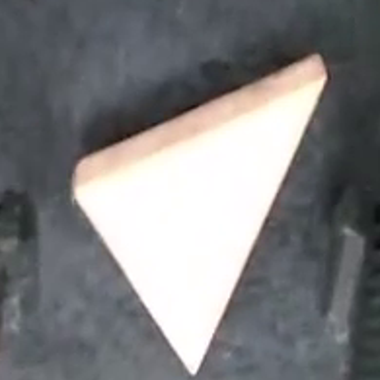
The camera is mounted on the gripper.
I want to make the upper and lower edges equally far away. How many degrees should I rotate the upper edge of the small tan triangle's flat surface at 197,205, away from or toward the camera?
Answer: turn it 32 deg away from the camera
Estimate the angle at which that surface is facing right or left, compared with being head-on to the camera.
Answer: 9 deg right
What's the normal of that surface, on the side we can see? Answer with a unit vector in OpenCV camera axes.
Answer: (0.13, 0.51, -0.85)
